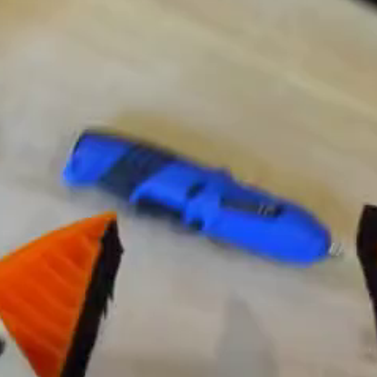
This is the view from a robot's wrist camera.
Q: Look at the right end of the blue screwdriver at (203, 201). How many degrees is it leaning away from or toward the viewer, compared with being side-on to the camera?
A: away from the viewer by 7 degrees
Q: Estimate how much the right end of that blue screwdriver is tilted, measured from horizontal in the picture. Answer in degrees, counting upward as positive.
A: -21
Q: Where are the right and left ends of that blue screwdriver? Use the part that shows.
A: (331, 251) and (72, 150)
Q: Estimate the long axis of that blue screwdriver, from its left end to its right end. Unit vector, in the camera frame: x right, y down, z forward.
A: x=0.93, y=0.37, z=0.09
